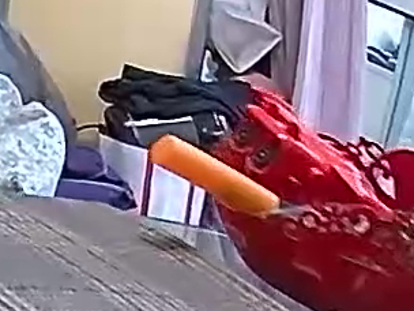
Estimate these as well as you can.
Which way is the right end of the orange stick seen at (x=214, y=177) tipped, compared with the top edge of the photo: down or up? Down.
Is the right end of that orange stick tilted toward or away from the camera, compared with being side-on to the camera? Away.
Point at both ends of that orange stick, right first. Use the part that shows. (x=277, y=214) and (x=150, y=144)
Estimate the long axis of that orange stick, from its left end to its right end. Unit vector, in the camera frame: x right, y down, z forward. (0.80, 0.38, 0.47)
